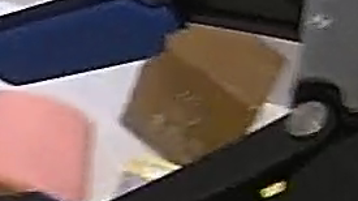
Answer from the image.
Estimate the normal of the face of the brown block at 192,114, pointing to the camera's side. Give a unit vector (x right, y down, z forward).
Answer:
(-0.35, 0.58, -0.74)
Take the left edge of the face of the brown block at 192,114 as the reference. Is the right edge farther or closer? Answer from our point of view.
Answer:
closer
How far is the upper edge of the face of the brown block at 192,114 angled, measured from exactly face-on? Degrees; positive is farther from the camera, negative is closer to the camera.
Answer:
-38
